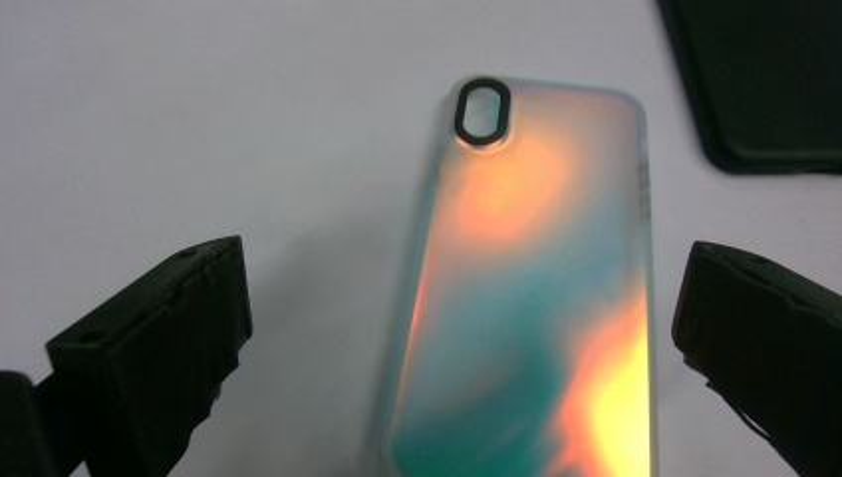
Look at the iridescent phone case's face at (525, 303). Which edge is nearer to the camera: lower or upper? the lower edge
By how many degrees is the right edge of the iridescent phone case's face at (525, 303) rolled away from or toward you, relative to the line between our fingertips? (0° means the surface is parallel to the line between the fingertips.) toward me by 1°
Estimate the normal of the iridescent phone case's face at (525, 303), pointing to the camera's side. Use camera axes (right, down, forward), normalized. (-0.01, -0.40, -0.92)
